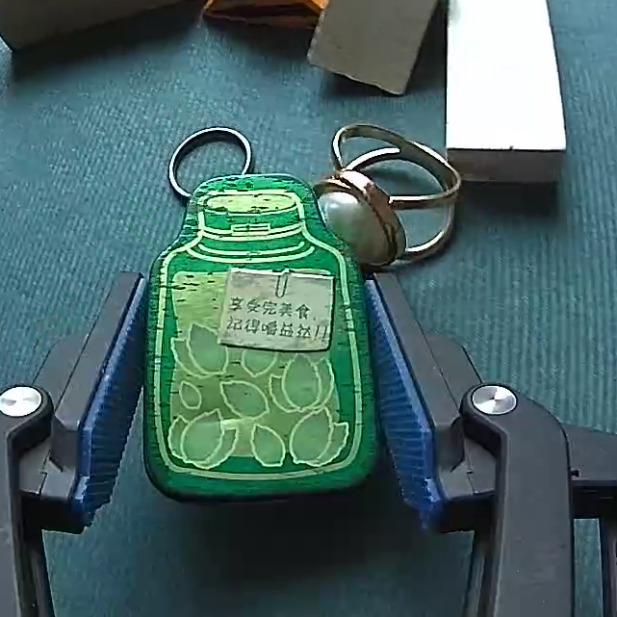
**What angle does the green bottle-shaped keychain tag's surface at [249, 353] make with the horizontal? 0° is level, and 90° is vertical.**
13 degrees.

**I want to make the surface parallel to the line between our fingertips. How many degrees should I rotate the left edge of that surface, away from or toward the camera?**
Turn it 1 degree toward the camera.

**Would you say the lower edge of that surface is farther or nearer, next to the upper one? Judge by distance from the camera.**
Nearer.

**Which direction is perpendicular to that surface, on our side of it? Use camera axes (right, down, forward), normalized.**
(0.05, -0.32, -0.95)

